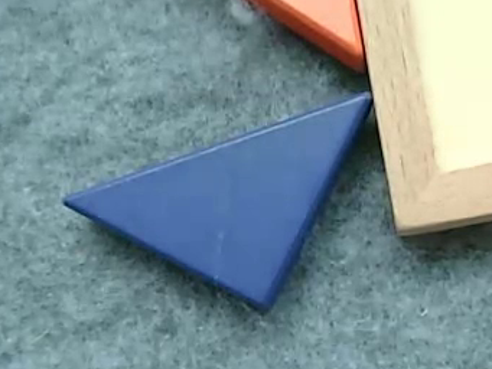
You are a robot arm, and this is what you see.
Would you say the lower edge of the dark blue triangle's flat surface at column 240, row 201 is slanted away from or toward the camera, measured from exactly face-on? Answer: Toward.
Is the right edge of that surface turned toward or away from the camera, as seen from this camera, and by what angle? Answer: Toward by 13 deg.
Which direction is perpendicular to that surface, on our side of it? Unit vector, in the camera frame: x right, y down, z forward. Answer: [-0.22, -0.23, -0.95]
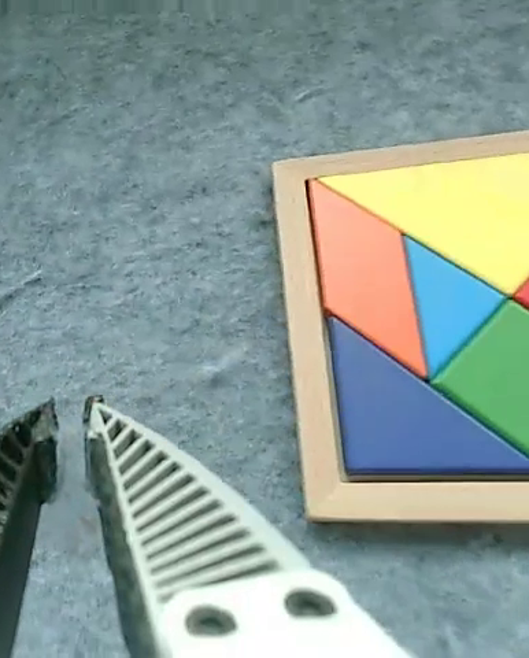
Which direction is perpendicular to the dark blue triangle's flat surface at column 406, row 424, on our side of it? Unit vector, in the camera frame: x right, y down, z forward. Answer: [-0.03, -0.37, -0.93]
